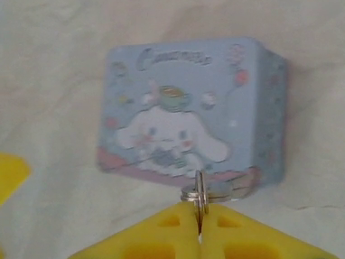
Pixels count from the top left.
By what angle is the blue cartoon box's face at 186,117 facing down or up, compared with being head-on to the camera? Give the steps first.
Normal (right, down, forward): [-0.62, -0.01, -0.79]
Result: 2 degrees up

